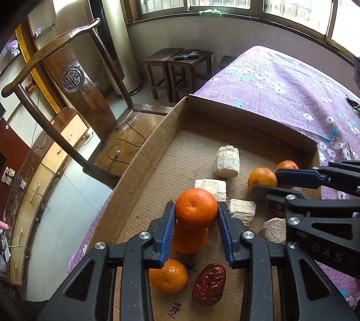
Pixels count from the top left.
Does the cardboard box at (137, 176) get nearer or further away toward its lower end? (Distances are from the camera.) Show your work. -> Ends: lower (97, 256); upper (188, 100)
Axis, upper to lower (right, down, forward): x=-0.45, y=0.81, z=-0.38
Result: Nearer
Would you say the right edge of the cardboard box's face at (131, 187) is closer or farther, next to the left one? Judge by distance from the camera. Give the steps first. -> Normal (right, down, forward): x=0.84, y=0.22, z=-0.50
Result: Farther
